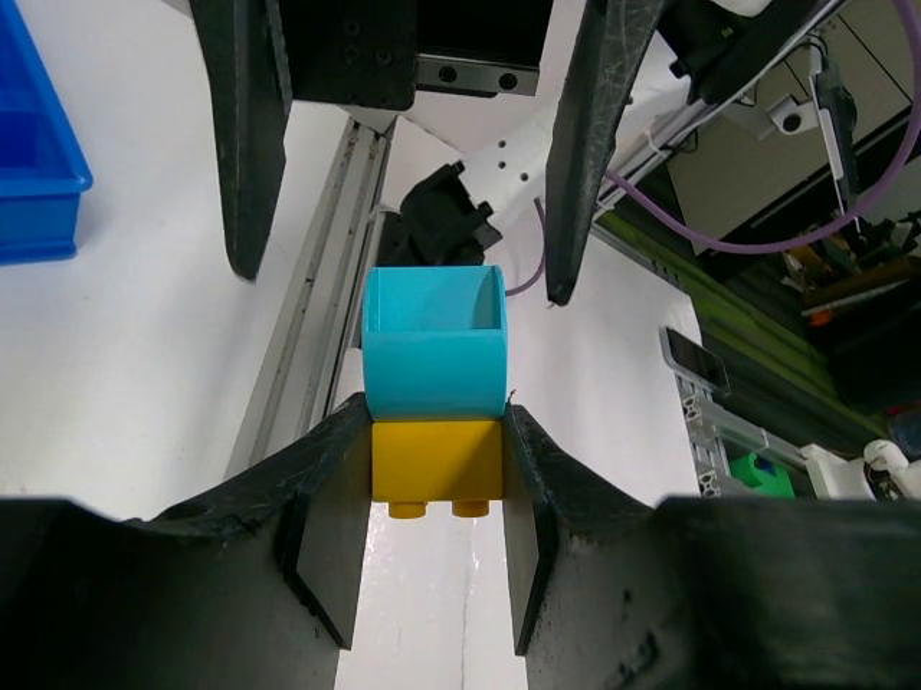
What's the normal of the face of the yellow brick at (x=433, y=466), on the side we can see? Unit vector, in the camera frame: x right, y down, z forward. [0.02, 0.03, -1.00]
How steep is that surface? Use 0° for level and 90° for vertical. 48°.
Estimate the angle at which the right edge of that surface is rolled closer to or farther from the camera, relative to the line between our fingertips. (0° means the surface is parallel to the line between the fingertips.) 2° farther.
